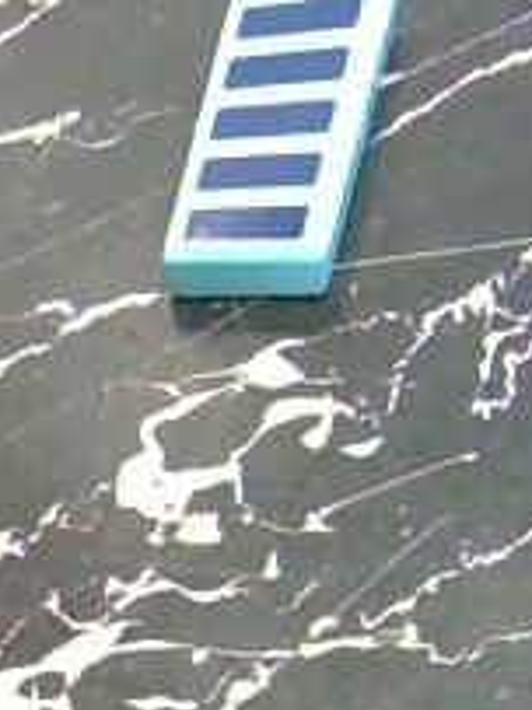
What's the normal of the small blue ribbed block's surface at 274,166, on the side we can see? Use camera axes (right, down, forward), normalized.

[-0.08, -0.49, -0.87]

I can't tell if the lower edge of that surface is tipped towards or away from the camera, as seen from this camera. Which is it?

Towards the camera

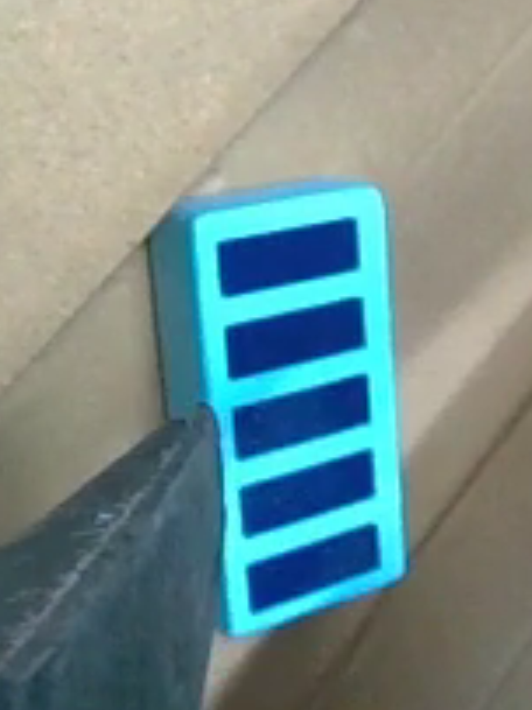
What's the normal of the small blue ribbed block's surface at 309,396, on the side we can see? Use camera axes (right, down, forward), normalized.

[0.49, 0.19, -0.85]

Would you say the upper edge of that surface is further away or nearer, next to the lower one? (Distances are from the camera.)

Nearer

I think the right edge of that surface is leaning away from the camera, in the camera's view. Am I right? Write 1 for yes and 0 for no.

1

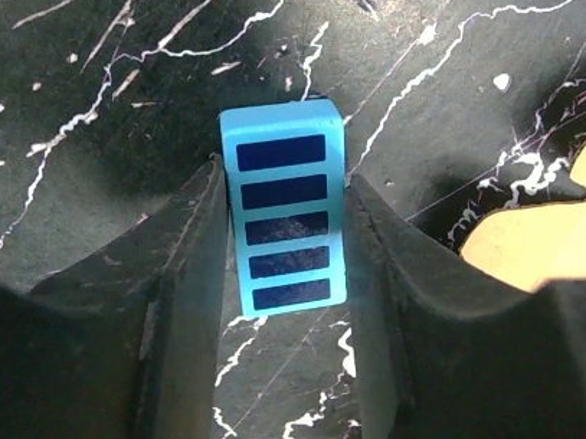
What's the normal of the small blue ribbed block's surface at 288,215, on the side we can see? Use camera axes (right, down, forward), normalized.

[0.16, 0.49, -0.86]

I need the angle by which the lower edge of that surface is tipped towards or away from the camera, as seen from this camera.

Away from the camera by 29 degrees

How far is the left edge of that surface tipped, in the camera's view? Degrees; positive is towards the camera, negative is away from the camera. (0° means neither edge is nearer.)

10

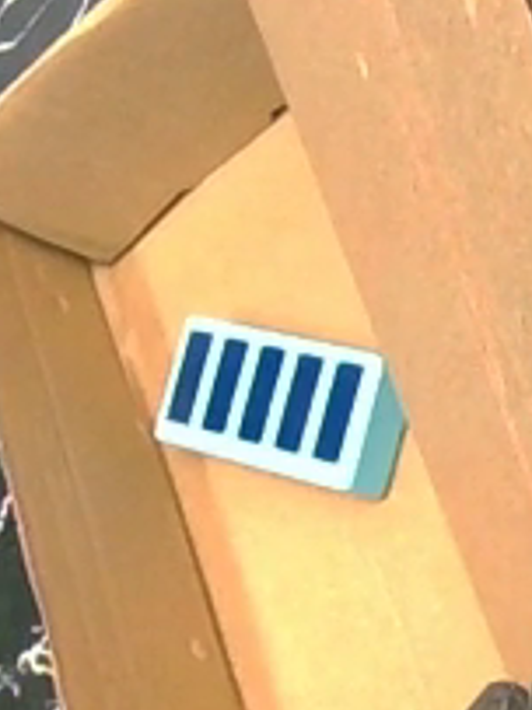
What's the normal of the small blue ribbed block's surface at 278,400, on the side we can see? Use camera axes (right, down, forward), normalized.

[-0.64, -0.19, -0.74]

